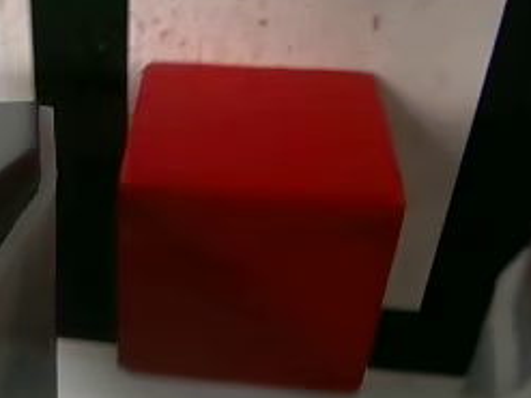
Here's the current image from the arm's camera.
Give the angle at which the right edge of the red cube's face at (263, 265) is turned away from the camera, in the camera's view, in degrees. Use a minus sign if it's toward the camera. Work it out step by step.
Normal (right, down, forward): x=0.04, y=0.43, z=-0.90
Result: 2
